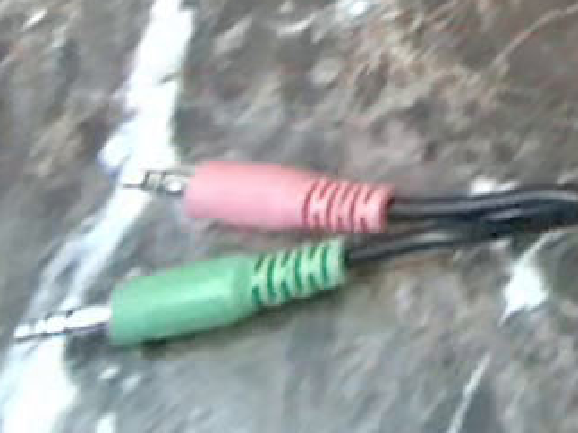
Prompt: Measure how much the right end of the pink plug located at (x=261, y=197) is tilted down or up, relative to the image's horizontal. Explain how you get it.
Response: Ends: right (x=388, y=214); left (x=125, y=178)
Result: 8 degrees down

